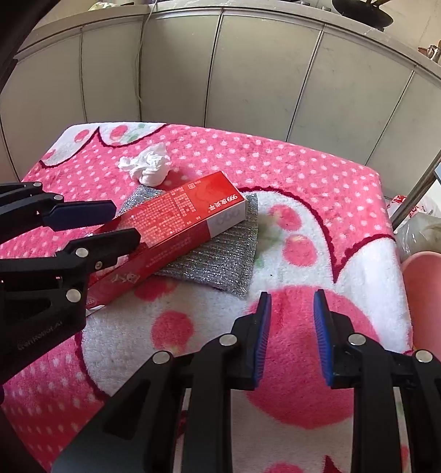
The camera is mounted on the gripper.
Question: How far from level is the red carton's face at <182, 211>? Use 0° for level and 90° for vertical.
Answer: 5°

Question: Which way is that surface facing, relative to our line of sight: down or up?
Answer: up

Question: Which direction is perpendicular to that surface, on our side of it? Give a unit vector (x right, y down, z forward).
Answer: [-0.02, -0.54, -0.84]

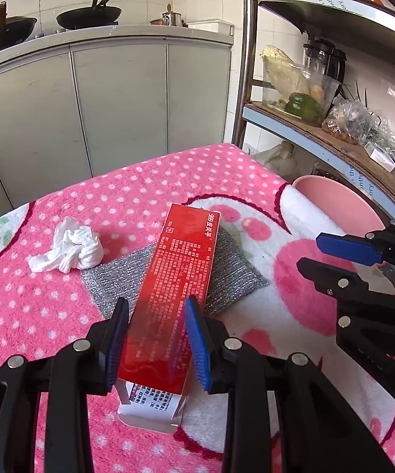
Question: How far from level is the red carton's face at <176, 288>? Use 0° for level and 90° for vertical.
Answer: 6°

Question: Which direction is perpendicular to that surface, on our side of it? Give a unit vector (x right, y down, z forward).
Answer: [0.16, -0.60, -0.78]

